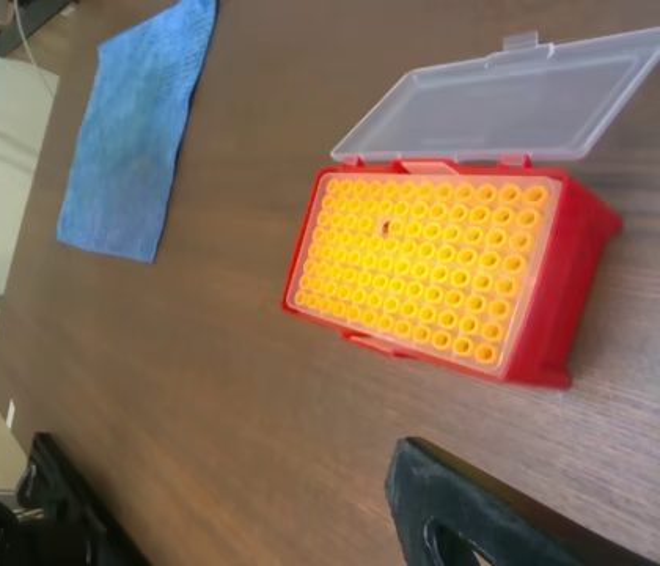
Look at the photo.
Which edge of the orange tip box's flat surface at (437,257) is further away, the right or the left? the left edge
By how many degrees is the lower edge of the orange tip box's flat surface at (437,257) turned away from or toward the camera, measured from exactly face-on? 16 degrees toward the camera
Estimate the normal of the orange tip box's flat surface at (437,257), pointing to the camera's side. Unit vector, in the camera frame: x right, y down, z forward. (-0.62, -0.20, -0.76)
